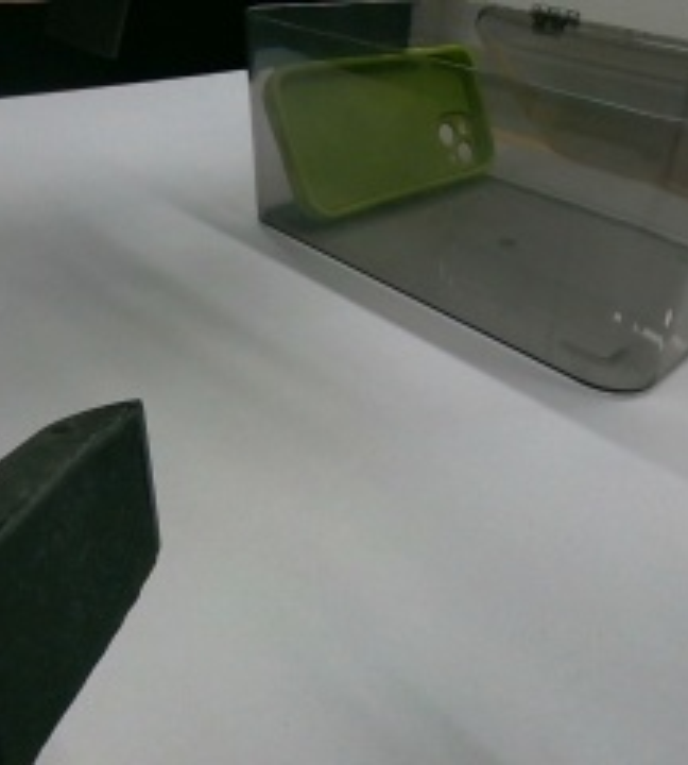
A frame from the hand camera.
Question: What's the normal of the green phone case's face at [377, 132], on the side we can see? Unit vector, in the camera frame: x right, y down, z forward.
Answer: [-0.75, 0.38, -0.54]

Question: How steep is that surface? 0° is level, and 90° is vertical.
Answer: 90°.

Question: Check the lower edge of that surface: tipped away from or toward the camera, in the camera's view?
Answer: Away from the camera.

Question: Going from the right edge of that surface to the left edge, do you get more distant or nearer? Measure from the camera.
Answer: More distant.

